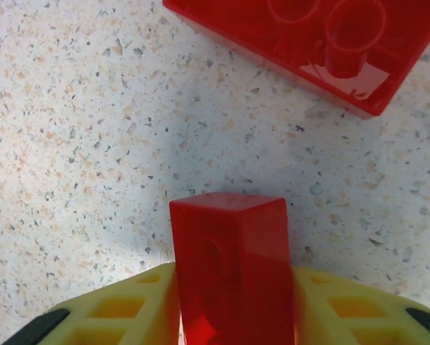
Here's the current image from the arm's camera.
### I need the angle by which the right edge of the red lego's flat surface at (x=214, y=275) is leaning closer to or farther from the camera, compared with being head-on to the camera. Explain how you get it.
Normal (right, down, forward): [-0.59, 0.13, -0.80]
Result: closer by 40°

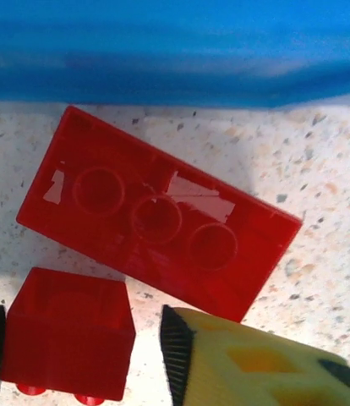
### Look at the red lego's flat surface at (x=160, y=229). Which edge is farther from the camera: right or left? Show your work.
Normal (right, down, forward): [0.23, 0.21, -0.95]
Result: right

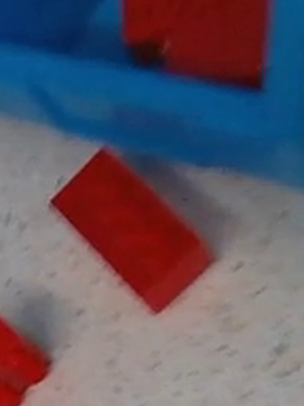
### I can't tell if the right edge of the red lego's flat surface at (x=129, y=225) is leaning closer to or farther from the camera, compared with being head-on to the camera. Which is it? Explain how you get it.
Normal (right, down, forward): [-0.34, -0.42, -0.84]
Result: closer

